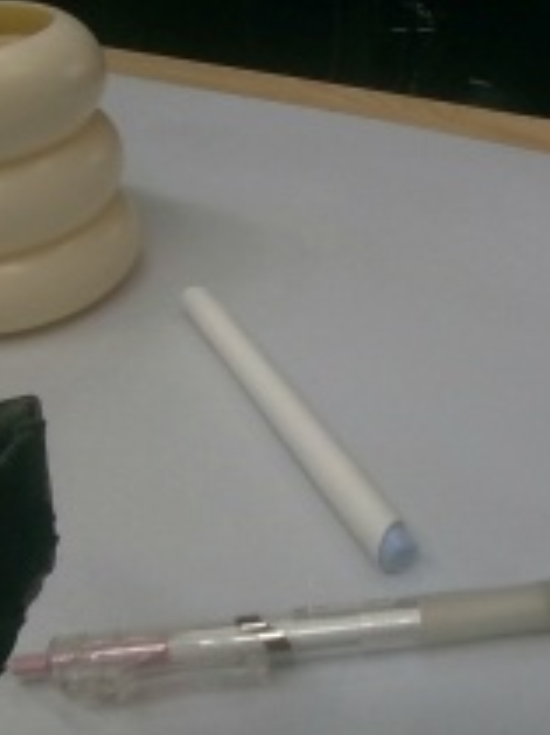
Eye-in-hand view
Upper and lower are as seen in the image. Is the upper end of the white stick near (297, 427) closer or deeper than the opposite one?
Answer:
deeper
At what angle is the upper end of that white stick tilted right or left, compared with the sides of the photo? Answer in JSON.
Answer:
{"direction": "left", "degrees": 39}
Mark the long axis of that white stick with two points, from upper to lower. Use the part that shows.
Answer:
(185, 291) and (409, 564)
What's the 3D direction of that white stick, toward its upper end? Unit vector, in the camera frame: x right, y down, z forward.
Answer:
(-0.45, -0.52, 0.73)
